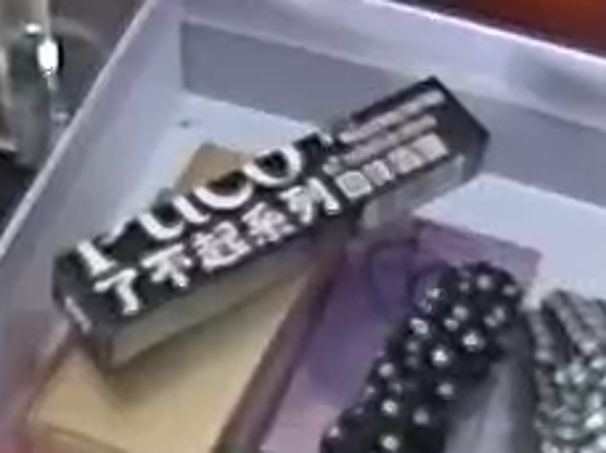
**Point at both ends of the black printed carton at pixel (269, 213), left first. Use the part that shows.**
(64, 317) and (476, 109)

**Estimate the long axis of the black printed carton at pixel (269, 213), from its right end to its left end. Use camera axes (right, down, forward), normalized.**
[-0.81, 0.42, -0.42]

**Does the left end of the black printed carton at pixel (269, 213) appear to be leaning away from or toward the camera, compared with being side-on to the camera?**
toward the camera

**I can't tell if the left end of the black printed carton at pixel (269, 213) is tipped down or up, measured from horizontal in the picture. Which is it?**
down

